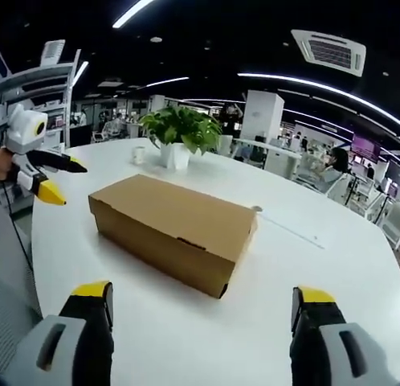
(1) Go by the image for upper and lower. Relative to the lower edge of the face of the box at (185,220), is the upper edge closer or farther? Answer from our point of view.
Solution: farther
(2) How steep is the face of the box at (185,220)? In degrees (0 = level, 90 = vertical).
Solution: 0 deg
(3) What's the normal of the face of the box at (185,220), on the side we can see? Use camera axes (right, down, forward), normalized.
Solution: x=0.12, y=-0.91, z=-0.41
